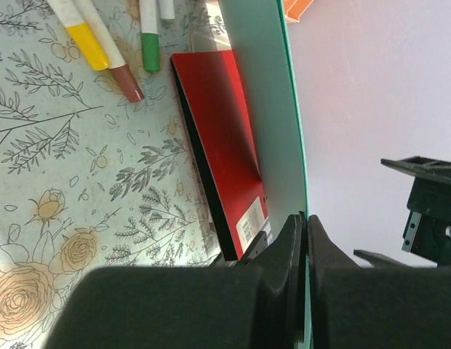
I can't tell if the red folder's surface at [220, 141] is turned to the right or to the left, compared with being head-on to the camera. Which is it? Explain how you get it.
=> Normal (right, down, forward): x=0.86, y=-0.12, z=-0.50
Result: Right
